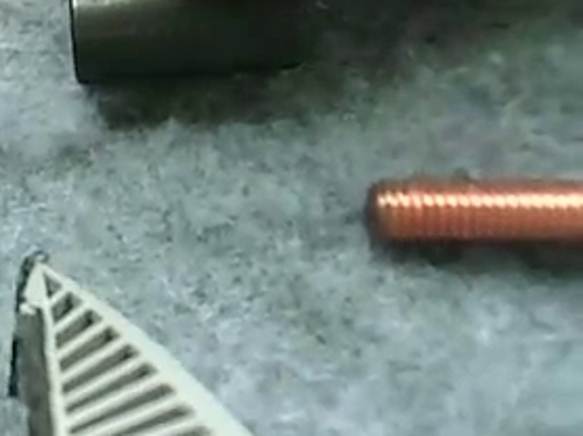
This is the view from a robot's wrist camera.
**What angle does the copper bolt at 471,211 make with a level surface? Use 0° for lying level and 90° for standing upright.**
7°

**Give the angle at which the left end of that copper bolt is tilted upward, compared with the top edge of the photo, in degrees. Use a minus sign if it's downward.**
0

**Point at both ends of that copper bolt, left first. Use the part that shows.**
368,211 and 582,212

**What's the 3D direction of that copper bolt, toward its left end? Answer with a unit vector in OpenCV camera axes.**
[-1.00, 0.00, -0.01]

